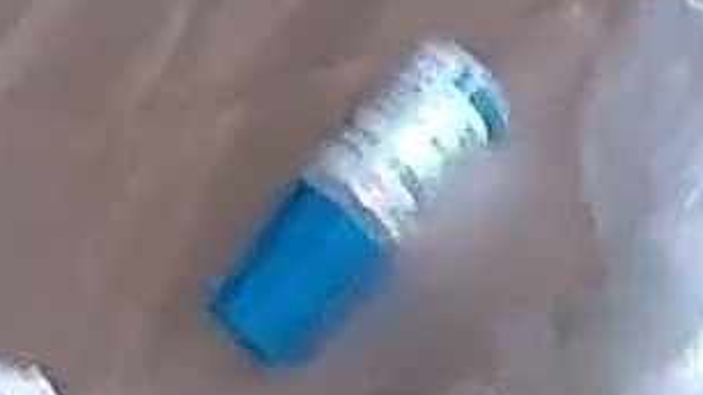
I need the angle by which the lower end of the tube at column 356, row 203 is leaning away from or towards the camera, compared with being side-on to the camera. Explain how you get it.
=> Ends: lower column 241, row 352; upper column 477, row 59
Axis, upper to lower (right, down, forward): (-0.63, 0.76, -0.19)
Result: Towards by 11°.
